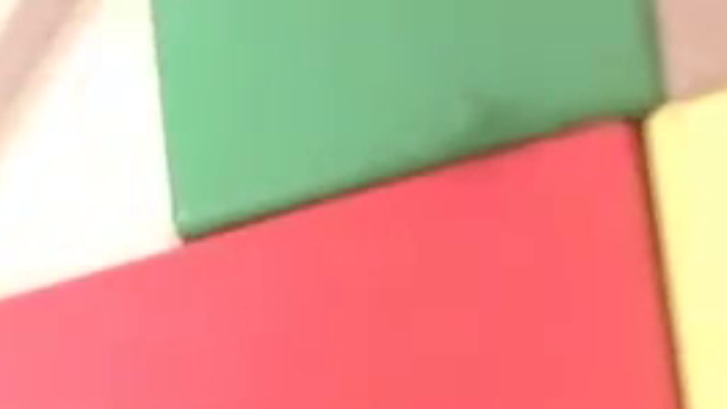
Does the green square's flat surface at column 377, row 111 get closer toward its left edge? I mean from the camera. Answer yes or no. no
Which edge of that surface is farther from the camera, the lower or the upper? upper
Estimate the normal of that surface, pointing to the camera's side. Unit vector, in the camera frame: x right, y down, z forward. [-0.15, -0.36, -0.92]
